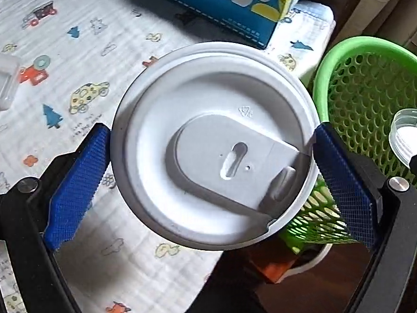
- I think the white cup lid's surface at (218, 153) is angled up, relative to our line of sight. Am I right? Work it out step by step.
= Normal (right, down, forward): (0.10, 0.19, -0.98)
Result: no
